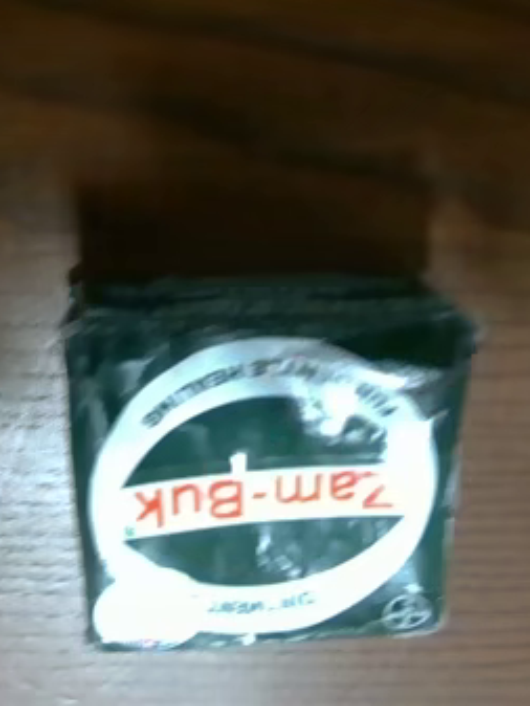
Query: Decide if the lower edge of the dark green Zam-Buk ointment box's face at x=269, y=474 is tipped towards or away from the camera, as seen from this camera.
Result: away
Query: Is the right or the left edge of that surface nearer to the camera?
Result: left
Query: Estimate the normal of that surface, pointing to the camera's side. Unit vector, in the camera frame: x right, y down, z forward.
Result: [0.16, 0.33, -0.93]
